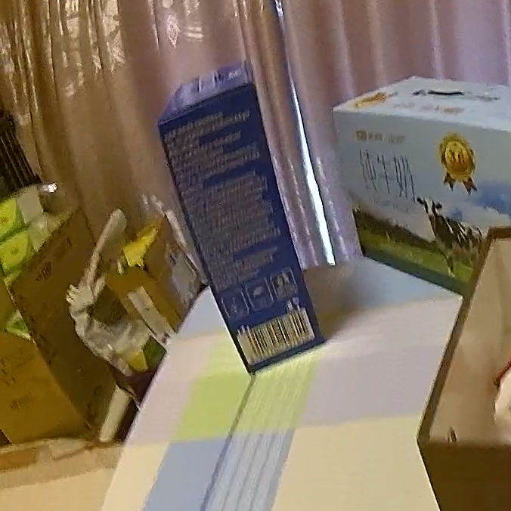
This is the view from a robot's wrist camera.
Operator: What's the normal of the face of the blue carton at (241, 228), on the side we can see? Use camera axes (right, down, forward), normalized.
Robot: x=0.10, y=0.40, z=-0.91
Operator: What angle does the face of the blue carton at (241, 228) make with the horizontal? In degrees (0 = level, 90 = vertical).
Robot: 90 degrees
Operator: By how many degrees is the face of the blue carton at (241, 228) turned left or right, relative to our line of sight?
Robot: right by 4 degrees
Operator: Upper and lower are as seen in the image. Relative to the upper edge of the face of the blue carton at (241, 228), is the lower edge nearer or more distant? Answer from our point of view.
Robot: more distant
